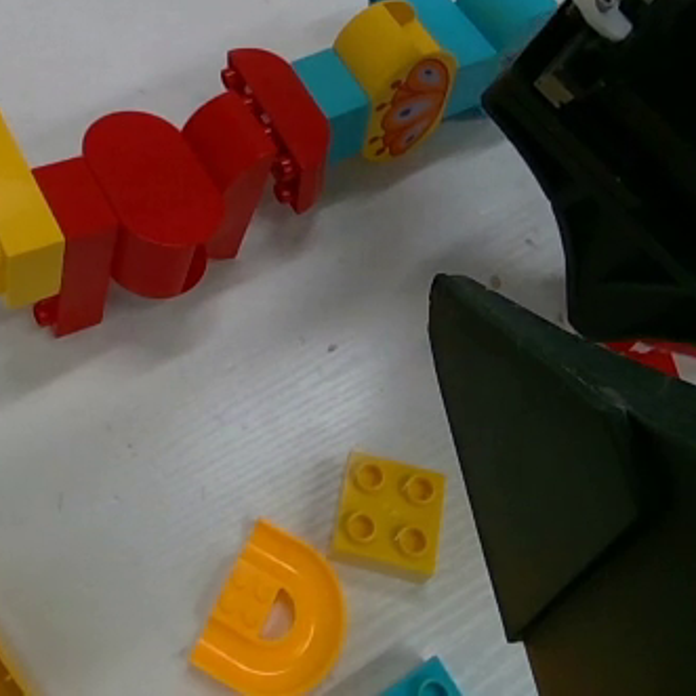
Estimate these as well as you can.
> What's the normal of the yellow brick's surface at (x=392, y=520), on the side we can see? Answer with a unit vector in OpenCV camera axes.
[0.10, -0.35, -0.93]
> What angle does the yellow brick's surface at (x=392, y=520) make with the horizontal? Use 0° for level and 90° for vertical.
3 degrees
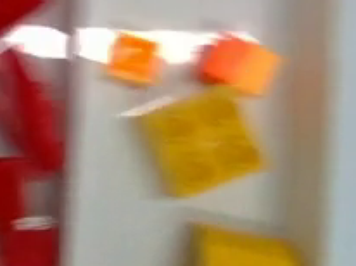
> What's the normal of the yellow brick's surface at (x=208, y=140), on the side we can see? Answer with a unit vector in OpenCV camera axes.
[0.21, -0.11, -0.97]
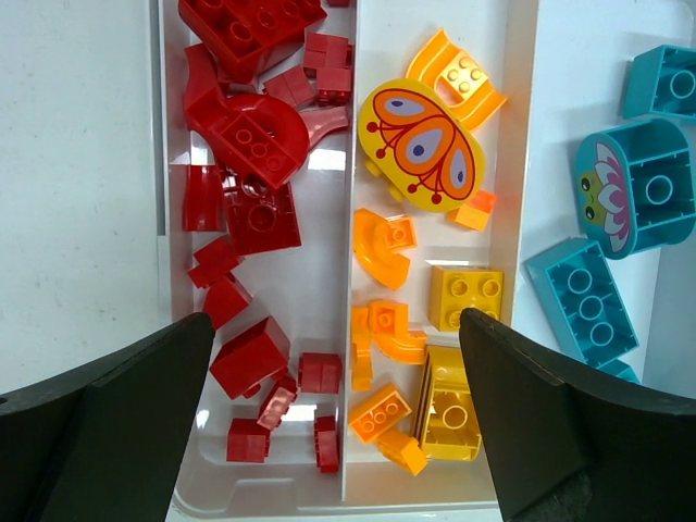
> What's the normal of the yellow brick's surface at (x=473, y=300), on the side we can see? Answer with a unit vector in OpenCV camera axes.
[0.07, 0.11, -0.99]
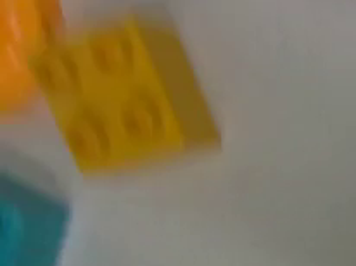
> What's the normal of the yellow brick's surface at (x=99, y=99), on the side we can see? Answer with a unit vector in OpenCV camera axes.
[-0.51, 0.03, -0.86]
